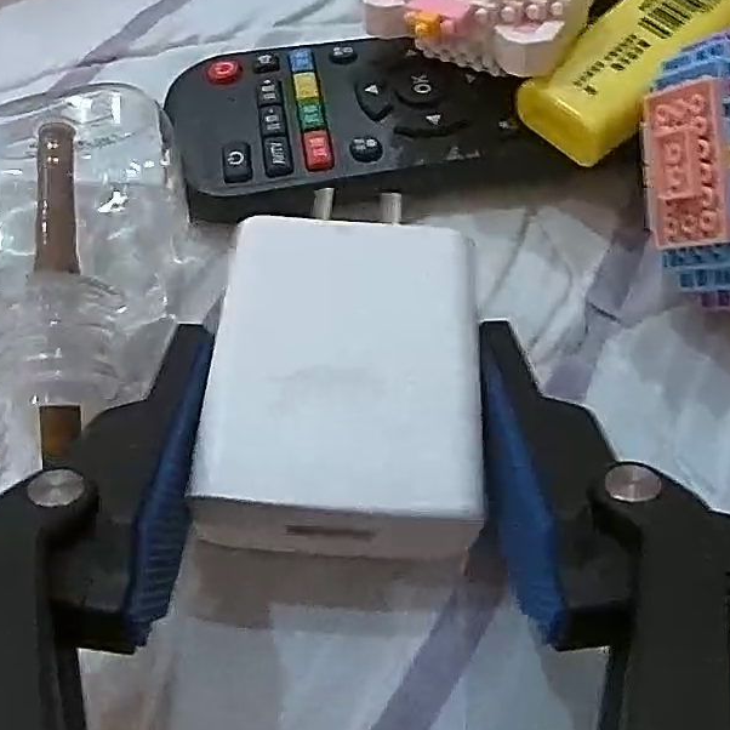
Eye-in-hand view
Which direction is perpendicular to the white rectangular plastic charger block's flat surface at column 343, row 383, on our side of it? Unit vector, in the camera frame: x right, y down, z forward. [0.07, -0.48, -0.87]
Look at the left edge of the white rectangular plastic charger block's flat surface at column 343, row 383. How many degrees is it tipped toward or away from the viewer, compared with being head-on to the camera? Toward the viewer by 3 degrees.
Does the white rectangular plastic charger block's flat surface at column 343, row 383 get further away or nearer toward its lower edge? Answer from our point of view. Nearer.
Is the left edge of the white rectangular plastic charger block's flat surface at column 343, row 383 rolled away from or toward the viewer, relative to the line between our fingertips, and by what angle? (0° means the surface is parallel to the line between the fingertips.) Toward the viewer by 1 degree.
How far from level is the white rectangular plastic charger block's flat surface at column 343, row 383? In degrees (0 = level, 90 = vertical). 5 degrees.
